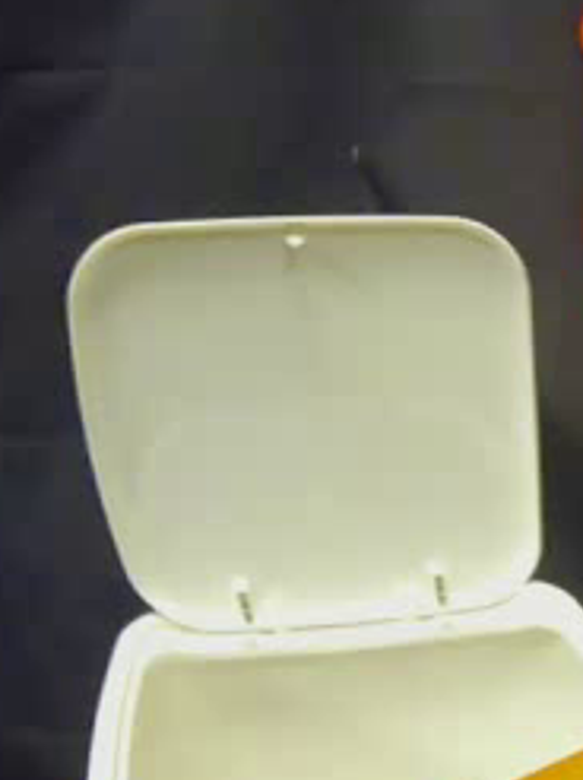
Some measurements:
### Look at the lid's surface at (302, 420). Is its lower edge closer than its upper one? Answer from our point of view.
No

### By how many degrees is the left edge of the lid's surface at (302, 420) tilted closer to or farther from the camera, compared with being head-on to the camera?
3° closer

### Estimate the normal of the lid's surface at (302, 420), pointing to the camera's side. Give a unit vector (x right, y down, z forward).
[0.03, 0.30, -0.95]

